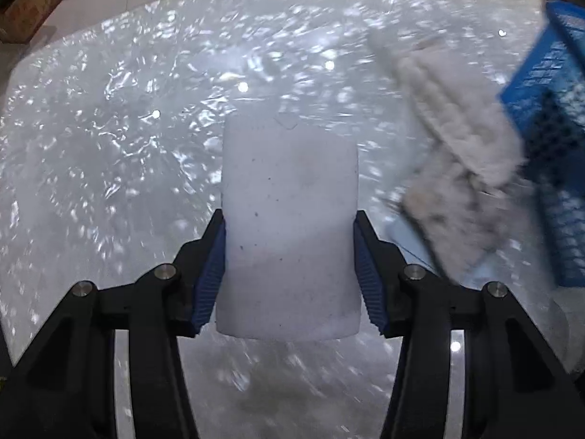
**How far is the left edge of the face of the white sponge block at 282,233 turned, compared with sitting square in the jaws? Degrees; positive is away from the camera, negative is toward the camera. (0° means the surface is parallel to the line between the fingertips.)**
-2

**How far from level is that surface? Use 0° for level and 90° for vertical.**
9°

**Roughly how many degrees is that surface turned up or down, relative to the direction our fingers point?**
Up by 32°

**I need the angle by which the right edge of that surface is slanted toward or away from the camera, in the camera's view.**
Away by 2°

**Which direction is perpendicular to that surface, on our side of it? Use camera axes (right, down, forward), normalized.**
x=0.06, y=-0.01, z=-1.00

